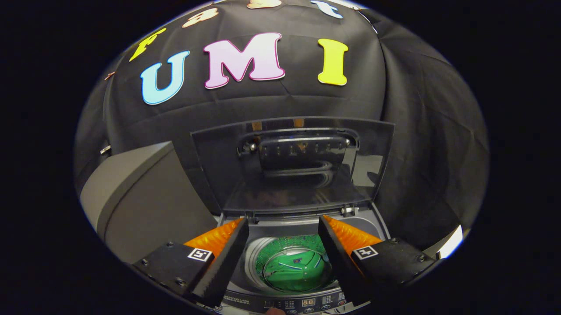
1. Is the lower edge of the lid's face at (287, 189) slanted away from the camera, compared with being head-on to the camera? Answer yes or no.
yes
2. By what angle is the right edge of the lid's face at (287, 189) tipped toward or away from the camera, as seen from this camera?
3° away
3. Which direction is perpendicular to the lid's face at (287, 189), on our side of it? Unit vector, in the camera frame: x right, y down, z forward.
[0.00, 0.45, -0.89]
